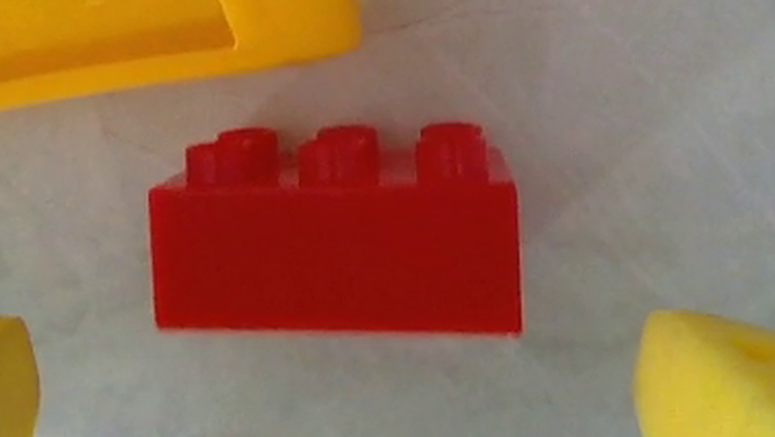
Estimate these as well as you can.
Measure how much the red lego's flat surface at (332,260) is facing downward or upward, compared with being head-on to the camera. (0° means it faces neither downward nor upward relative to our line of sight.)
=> 18° down
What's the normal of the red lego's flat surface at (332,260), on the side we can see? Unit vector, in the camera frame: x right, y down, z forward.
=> [-0.07, 0.26, -0.96]
